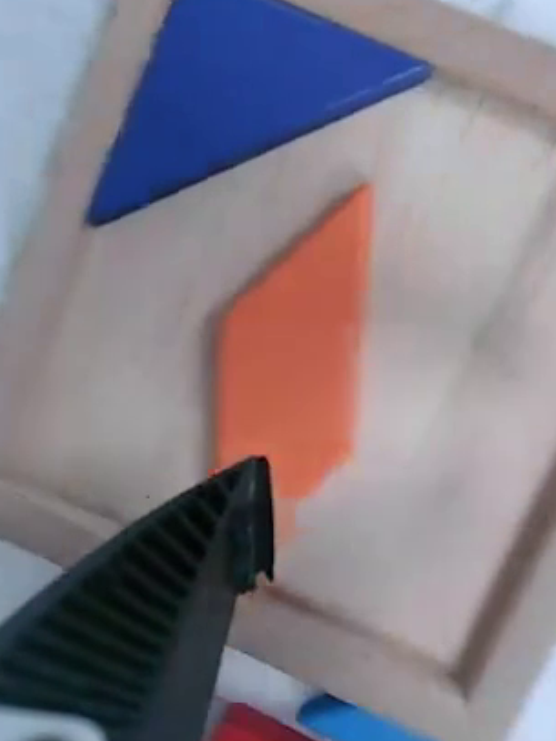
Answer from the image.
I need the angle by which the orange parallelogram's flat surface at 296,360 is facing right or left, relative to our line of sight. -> 9 degrees left
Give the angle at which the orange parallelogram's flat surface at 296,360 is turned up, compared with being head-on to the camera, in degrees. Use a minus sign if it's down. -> -9
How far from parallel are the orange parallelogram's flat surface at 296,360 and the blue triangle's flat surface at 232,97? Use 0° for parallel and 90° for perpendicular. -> 2 degrees
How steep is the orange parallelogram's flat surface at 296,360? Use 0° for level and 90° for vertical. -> 1 degree
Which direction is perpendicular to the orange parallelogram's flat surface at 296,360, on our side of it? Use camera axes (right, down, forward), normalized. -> (-0.18, 0.16, -0.97)
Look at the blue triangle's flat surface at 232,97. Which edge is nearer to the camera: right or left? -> right
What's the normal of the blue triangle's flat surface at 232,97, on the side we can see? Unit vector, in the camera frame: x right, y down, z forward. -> (-0.21, 0.18, -0.96)
